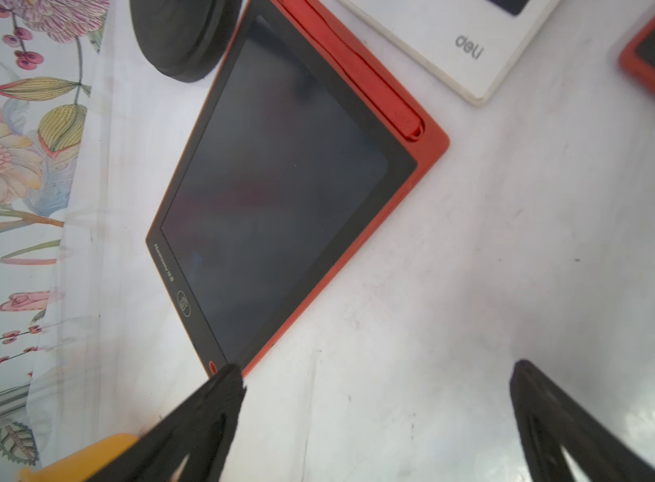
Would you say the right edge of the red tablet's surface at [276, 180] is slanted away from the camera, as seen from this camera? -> No
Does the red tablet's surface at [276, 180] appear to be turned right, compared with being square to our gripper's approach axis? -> No
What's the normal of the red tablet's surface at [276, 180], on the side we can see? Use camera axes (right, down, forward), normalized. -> x=-0.62, y=0.09, z=-0.78
